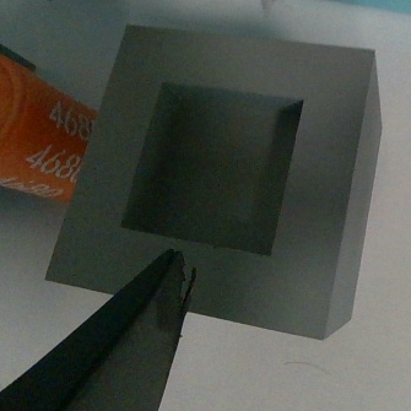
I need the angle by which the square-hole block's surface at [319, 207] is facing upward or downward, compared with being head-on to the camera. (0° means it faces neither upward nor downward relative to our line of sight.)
11 deg up
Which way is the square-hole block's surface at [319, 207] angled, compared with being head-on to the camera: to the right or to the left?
left
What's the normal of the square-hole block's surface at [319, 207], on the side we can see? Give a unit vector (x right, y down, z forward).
[-0.38, -0.19, -0.90]
